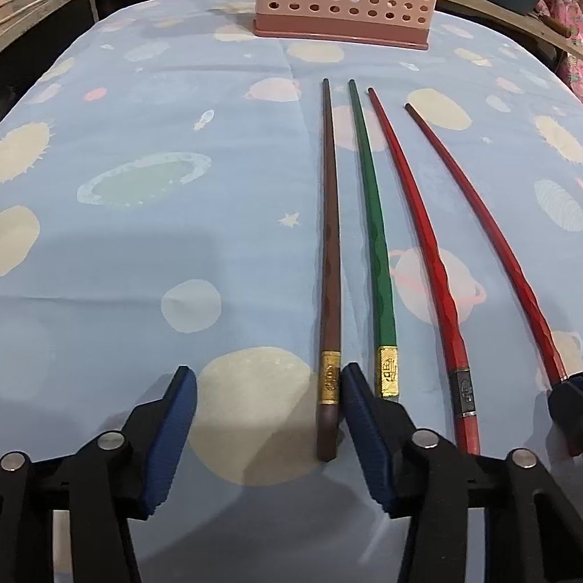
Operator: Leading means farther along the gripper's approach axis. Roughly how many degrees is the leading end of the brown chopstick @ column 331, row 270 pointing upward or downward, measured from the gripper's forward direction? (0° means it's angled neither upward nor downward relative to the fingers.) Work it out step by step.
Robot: Ends: upper column 324, row 79; lower column 324, row 461
Axis, lower to upper (right, down, forward): [0.06, -0.88, 0.47]
Fingers: [-0.08, -0.30, 0.95]
Result: Upward by 45 degrees
